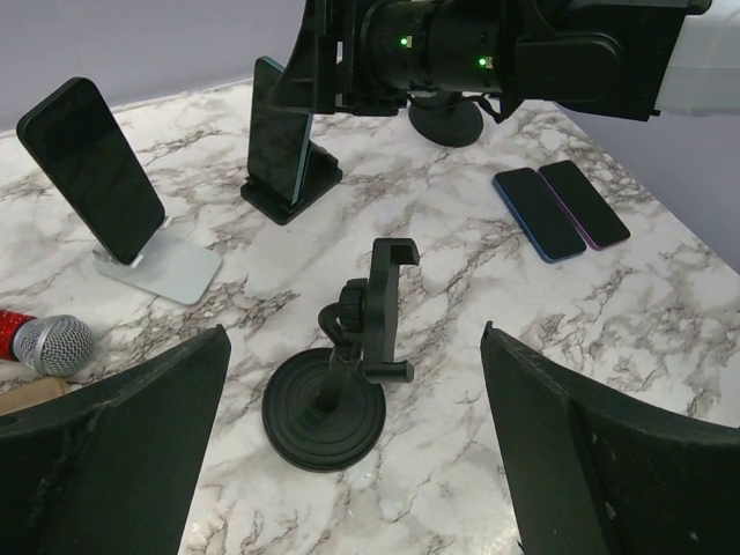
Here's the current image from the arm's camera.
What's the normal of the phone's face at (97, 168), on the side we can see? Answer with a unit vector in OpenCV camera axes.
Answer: (0.95, 0.22, -0.22)
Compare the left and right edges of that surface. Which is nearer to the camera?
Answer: The left edge.
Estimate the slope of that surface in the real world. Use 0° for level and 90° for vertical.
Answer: 76 deg.
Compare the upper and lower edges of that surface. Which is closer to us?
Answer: The upper edge.
